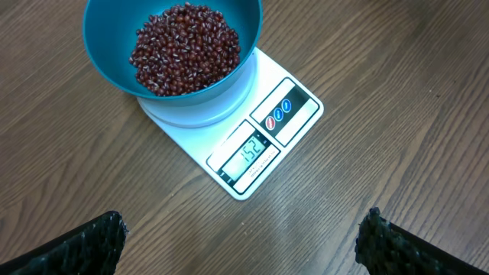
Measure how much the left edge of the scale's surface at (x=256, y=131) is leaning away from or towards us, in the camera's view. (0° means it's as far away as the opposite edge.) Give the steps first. Normal (right, down, forward): x=0.05, y=-0.18, z=-0.98
Result: Towards us by 5°
